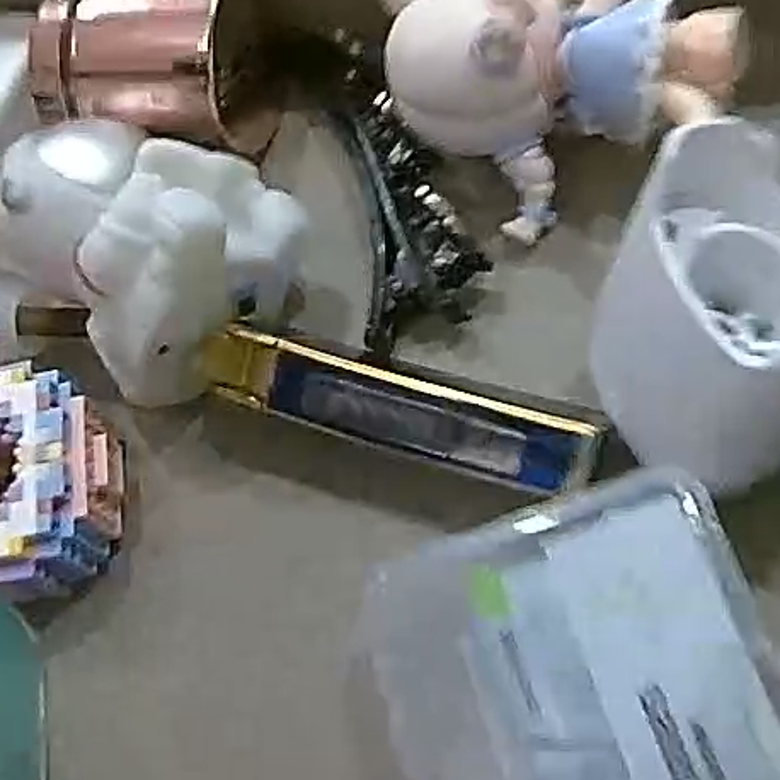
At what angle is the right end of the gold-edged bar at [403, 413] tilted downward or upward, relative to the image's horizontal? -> 16° down
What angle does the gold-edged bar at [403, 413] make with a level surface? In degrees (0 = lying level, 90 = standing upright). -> 2°
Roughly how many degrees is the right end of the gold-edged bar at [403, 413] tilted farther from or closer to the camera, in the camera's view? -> 22° closer
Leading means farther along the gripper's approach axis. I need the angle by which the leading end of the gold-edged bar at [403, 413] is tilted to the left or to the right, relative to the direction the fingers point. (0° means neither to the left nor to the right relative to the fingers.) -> 64° left
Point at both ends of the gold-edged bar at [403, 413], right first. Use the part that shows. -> [599, 465] and [210, 351]
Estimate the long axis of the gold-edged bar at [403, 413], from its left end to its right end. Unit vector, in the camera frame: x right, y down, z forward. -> [0.88, 0.26, -0.39]
